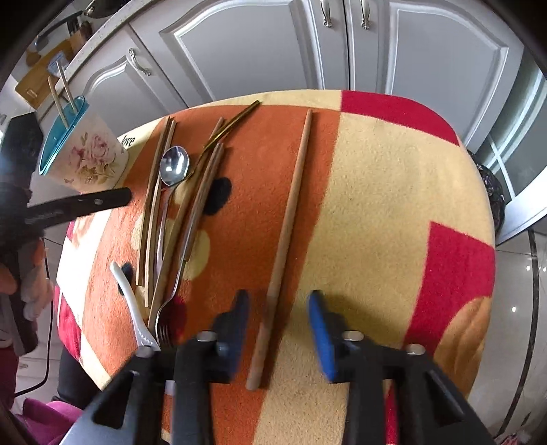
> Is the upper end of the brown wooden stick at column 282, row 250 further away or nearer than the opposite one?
further away
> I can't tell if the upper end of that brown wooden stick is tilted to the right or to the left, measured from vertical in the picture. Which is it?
right
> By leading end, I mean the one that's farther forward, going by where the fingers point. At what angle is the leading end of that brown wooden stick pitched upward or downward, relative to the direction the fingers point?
61 deg up
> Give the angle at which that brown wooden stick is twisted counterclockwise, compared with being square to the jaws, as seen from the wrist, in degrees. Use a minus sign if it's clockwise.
-13
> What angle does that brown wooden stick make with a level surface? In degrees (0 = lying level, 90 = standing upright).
0 deg
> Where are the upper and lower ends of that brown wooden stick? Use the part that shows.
column 310, row 109 and column 251, row 390
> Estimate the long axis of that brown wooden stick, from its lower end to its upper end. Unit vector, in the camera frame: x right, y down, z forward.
(0.21, -0.92, 0.33)
